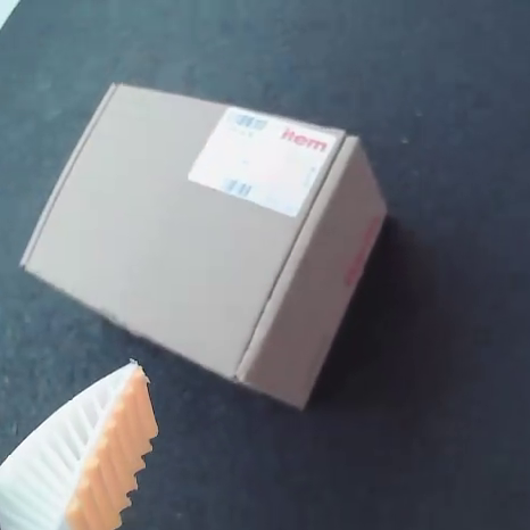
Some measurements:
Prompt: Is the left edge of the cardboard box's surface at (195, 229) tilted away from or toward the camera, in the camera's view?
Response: Away.

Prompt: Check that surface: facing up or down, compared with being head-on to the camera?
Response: Up.

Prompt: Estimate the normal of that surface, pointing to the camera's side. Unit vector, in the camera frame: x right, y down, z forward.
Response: [-0.34, -0.33, -0.88]

